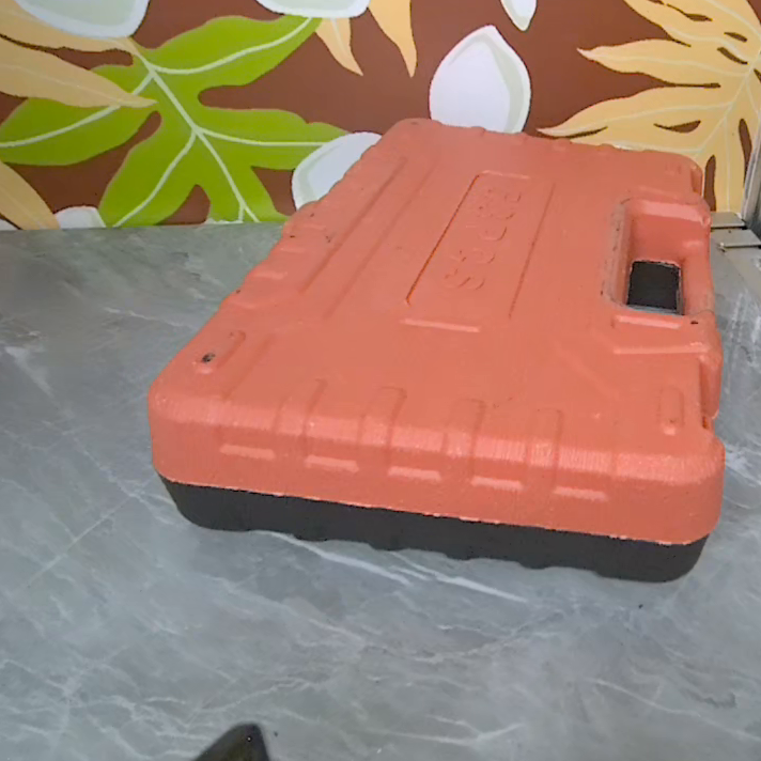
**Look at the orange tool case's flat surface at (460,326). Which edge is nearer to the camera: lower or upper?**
The lower edge

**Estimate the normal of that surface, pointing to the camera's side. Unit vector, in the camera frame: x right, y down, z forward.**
[-0.09, -0.79, -0.60]

